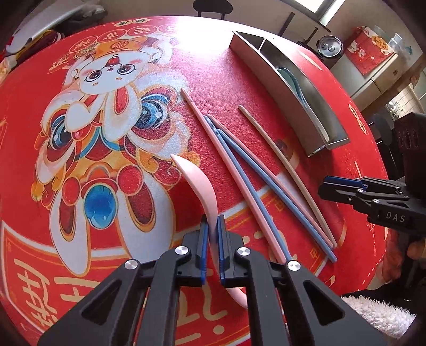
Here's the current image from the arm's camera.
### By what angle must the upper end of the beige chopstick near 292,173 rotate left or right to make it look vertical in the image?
Turn it right by 34°.

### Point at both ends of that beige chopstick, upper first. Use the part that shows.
239,105 and 335,248

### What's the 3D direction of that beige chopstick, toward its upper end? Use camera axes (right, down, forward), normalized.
[-0.57, -0.81, 0.17]

